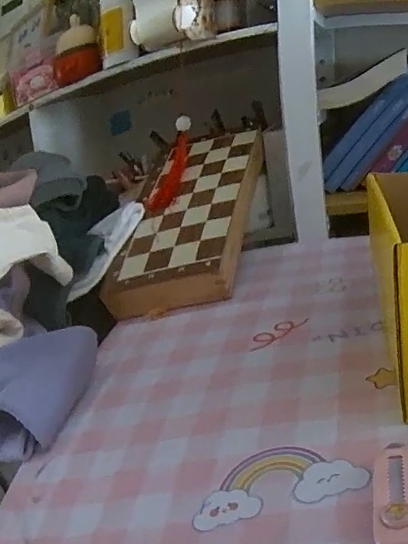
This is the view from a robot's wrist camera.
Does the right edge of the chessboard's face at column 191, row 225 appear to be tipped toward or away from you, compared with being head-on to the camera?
toward
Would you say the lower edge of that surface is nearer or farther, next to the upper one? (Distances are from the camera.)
nearer
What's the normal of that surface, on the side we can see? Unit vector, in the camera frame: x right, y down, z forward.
[-0.33, -0.68, -0.66]
